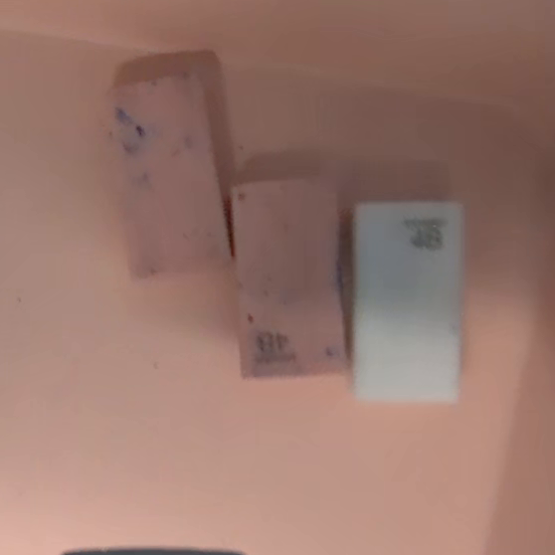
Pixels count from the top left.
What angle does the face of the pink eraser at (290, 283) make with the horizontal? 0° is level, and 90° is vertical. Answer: 3 deg
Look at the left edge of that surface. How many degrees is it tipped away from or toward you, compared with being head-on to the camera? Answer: 4 deg toward me
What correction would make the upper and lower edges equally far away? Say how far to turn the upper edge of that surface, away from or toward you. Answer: turn it 3 deg toward me
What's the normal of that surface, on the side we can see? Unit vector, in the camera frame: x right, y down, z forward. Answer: [0.05, -0.06, -1.00]
